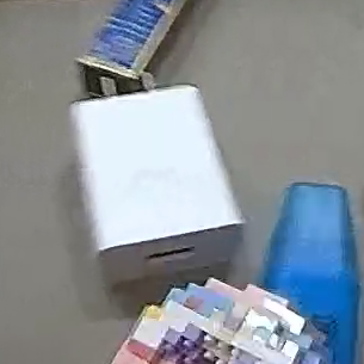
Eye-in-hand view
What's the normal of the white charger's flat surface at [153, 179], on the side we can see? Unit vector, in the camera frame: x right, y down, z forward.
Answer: (0.03, -0.52, -0.85)
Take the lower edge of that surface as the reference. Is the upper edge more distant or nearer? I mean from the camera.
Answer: more distant
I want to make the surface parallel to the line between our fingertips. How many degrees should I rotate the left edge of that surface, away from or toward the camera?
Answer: 0 degrees
